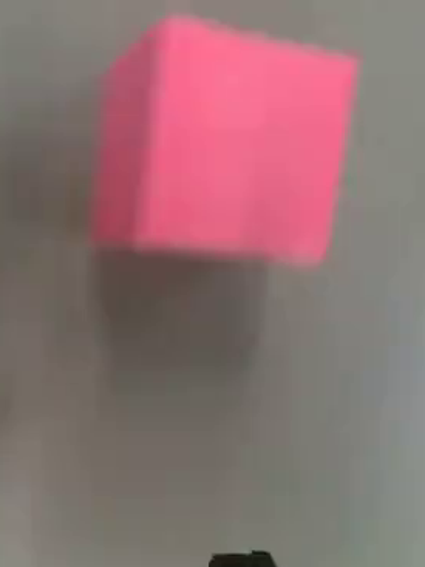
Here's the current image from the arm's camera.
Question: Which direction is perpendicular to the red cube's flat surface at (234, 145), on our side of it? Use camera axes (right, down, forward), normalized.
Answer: x=0.43, y=0.07, z=-0.90

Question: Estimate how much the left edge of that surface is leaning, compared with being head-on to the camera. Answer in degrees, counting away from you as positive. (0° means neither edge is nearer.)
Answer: -27

